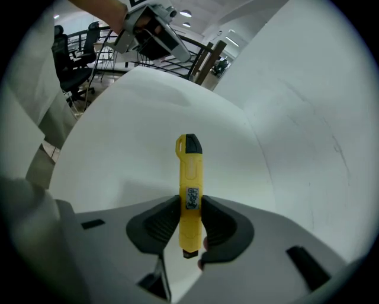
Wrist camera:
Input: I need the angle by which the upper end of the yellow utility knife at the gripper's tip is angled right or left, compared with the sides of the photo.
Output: 0 deg
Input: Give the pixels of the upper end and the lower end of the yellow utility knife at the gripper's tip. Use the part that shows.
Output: (190, 133) and (190, 257)
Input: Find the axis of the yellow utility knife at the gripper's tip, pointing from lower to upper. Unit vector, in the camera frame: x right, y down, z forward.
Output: x=0.00, y=-0.96, z=0.27
